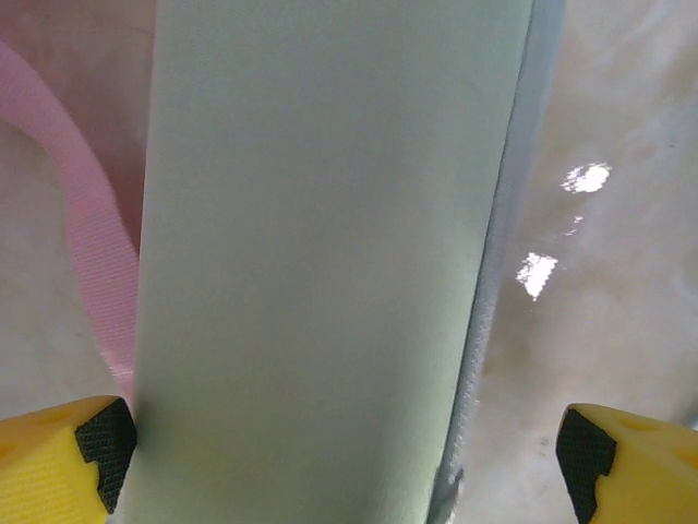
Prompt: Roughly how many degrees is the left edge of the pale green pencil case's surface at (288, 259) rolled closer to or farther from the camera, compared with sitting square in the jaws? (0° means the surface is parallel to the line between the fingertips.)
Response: farther by 5°

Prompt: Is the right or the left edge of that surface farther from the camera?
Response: left

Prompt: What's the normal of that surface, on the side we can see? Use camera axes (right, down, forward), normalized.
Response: [-0.07, 0.13, -0.99]

